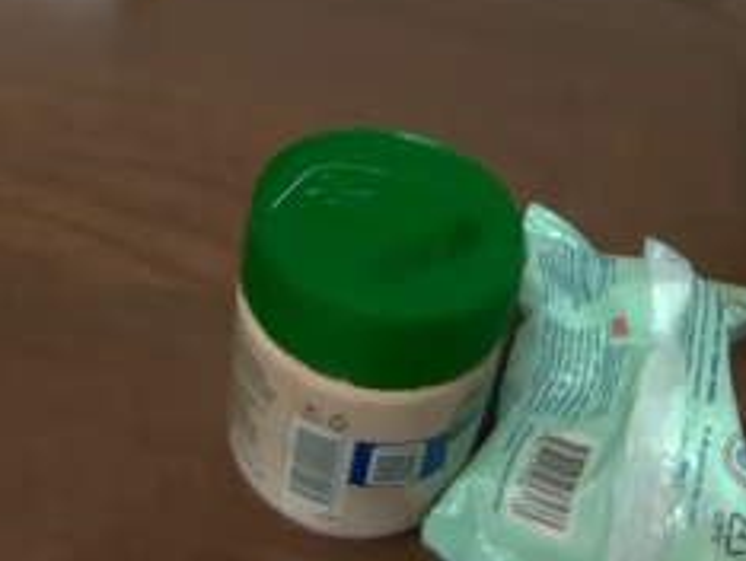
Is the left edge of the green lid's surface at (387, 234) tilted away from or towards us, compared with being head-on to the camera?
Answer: towards us
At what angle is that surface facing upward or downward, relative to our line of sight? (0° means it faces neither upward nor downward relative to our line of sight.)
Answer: upward by 46 degrees
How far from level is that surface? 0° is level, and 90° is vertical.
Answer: 2 degrees
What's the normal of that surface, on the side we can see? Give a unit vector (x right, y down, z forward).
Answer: (0.11, -0.68, -0.72)
